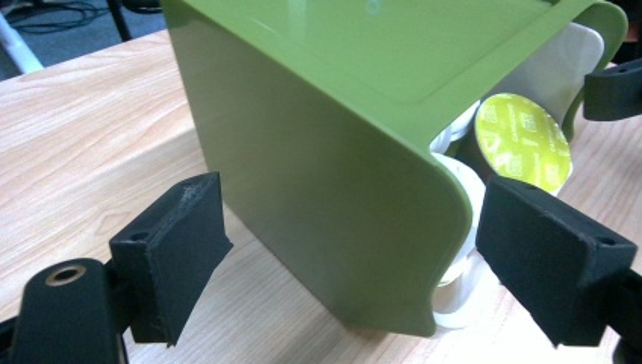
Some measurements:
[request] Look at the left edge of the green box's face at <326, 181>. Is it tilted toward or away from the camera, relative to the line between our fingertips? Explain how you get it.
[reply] Normal (right, down, forward): [-0.71, 0.50, -0.50]
Line between the fingertips: [1.00, 0.01, 0.00]
Result: Away.
